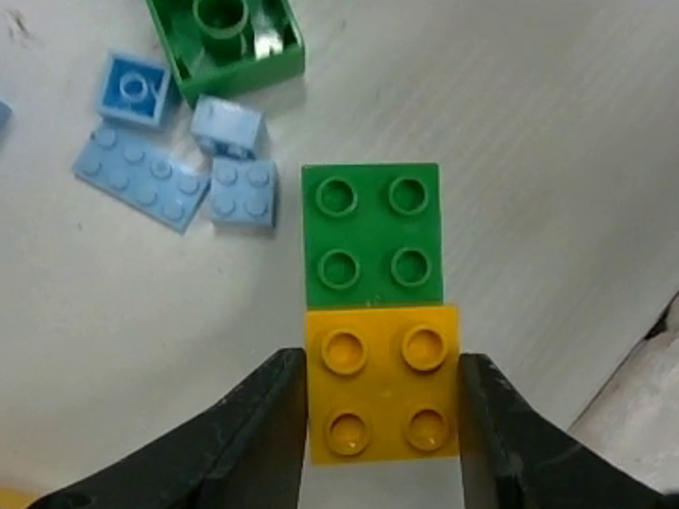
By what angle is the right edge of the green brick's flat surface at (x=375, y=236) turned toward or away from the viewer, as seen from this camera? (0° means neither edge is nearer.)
2° away
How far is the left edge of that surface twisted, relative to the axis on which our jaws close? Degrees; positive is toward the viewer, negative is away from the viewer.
6
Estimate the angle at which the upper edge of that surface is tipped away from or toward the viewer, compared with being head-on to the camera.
8° away
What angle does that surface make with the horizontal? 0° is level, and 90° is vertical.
2°
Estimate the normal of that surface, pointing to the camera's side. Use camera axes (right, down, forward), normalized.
x=-0.01, y=-0.11, z=-0.99
